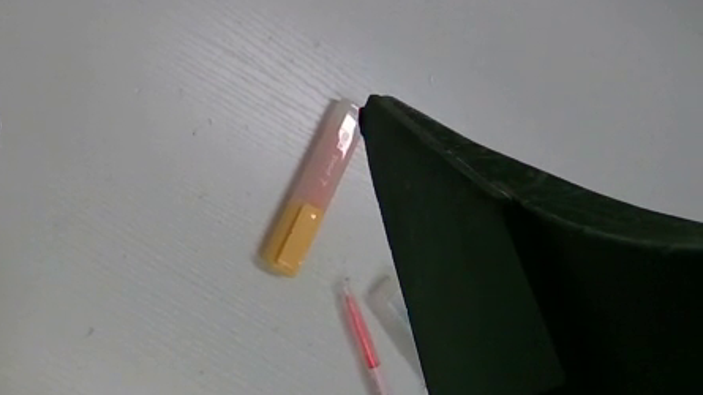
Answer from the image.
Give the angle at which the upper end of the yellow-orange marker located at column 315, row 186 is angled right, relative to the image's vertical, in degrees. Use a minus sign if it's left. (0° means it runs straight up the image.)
24
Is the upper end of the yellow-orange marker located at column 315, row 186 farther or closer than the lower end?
Farther.
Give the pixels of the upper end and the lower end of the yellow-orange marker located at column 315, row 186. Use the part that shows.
column 352, row 102 and column 276, row 273
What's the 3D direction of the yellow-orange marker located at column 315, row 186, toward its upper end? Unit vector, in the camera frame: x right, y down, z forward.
(0.39, -0.89, 0.22)
